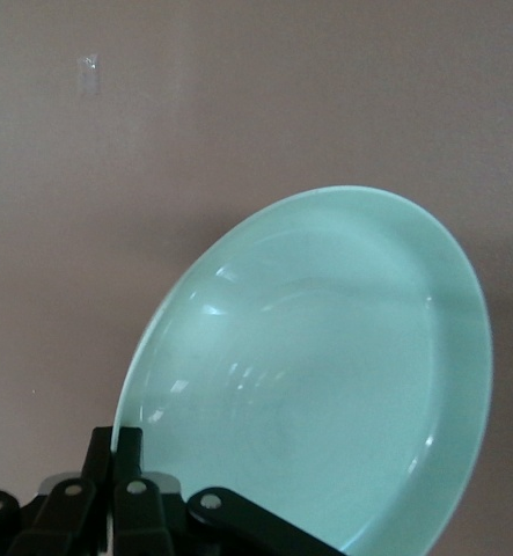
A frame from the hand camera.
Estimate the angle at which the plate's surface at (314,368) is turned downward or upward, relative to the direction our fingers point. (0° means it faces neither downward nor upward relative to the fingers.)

6 deg down.

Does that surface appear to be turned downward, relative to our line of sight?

Yes.

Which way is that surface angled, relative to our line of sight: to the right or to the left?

Right.

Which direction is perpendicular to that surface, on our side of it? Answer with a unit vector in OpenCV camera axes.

[0.45, 0.17, -0.88]

